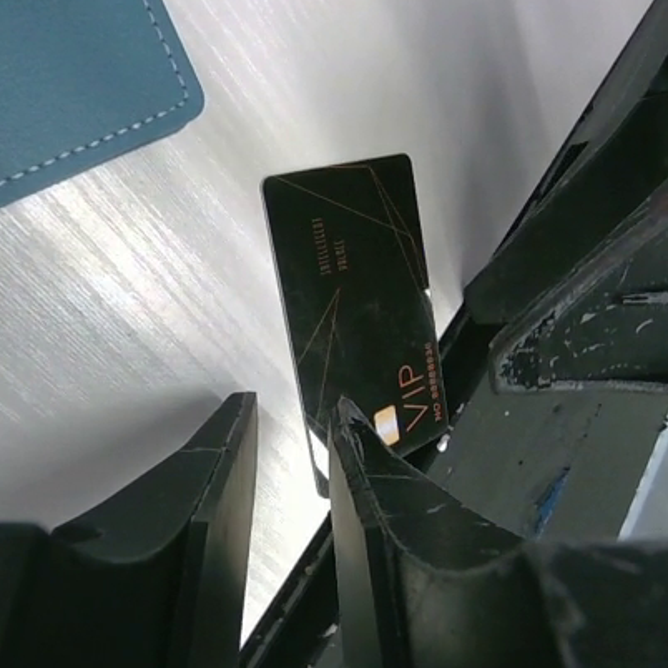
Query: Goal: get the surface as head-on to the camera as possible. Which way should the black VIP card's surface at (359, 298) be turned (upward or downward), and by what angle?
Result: turn it 2° up
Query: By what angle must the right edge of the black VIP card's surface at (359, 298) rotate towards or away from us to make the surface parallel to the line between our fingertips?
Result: turn it 38° towards us
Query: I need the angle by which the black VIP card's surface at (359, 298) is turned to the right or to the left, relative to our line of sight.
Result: 44° right
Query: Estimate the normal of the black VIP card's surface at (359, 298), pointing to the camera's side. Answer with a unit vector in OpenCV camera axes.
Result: [0.66, 0.06, -0.75]
